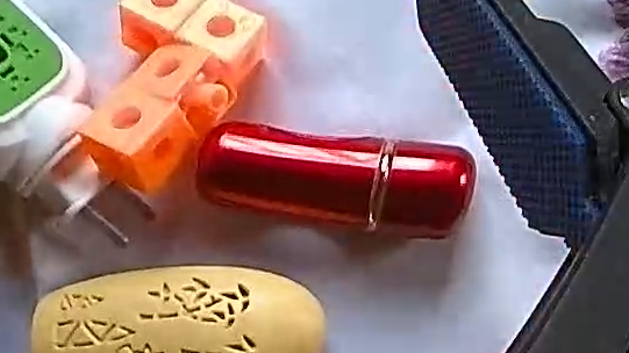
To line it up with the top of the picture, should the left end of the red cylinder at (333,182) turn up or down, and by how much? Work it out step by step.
Ends: left (196,159); right (470,194)
Result: turn it 7 degrees down

